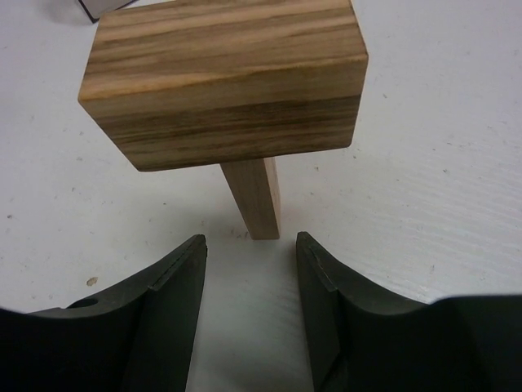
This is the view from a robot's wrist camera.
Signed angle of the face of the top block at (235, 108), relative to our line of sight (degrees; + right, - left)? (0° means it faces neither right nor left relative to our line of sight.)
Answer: 0
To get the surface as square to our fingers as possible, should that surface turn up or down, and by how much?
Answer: Turn it up by 10°.
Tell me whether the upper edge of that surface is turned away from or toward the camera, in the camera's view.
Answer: Toward.
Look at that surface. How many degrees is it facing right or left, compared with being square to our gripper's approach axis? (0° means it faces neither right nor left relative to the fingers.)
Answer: Right by 3°.
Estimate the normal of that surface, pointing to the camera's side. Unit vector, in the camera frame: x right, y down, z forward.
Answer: x=0.05, y=0.86, z=-0.51
